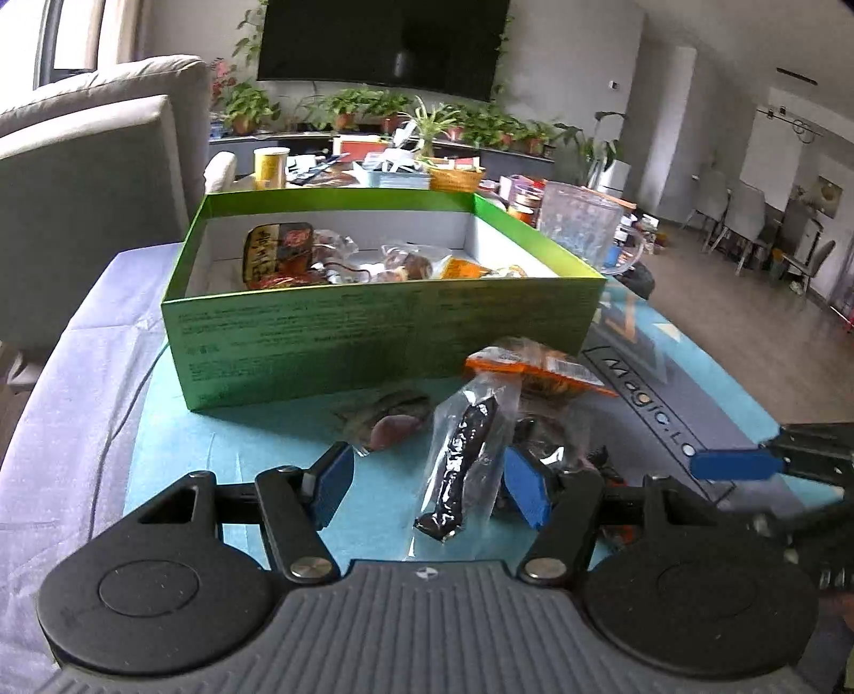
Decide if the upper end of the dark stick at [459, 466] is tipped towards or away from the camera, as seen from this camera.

away from the camera

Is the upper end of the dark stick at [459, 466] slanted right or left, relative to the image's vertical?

right

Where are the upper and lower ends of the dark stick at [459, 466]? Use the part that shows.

[482, 392] and [435, 539]

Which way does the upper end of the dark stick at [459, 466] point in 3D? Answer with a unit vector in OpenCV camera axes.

x=0.32, y=-0.77, z=0.55

